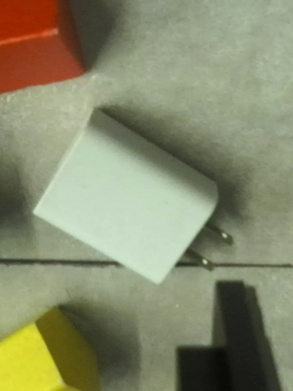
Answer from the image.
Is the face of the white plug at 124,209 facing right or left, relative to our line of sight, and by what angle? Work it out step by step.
Normal (right, down, forward): x=-0.04, y=0.36, z=-0.93
Result: 4° left
